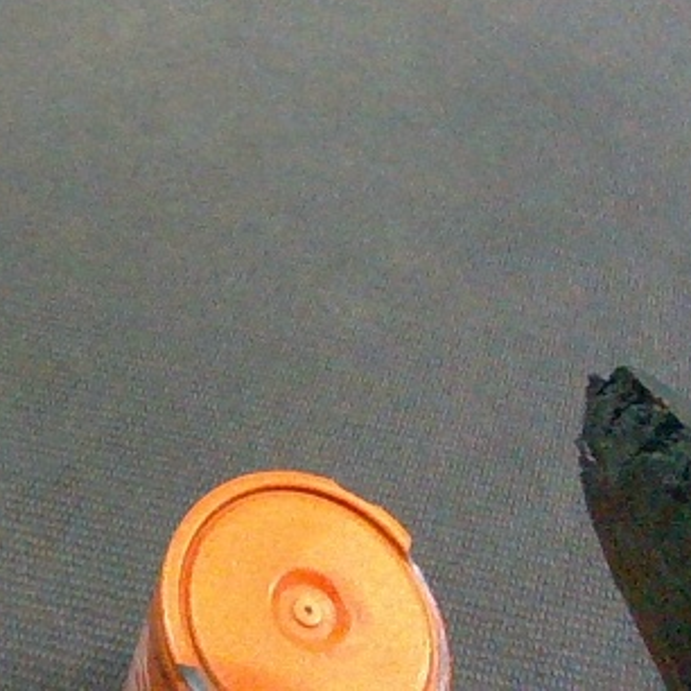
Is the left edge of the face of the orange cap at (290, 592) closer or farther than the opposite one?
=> closer
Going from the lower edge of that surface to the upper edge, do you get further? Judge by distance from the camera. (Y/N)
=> Y
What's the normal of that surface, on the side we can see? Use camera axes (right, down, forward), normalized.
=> [0.31, -0.57, -0.76]
